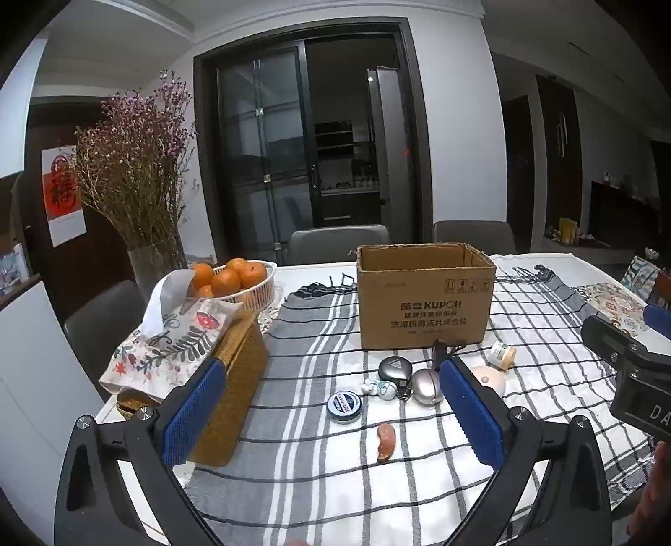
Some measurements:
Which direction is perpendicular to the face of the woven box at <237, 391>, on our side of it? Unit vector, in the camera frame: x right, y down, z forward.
(0.99, -0.08, -0.08)
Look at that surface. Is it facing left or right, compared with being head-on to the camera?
Right
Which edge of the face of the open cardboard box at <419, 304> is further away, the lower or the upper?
The lower edge
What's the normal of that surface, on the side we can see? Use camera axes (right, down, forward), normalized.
(-0.20, 0.38, -0.90)
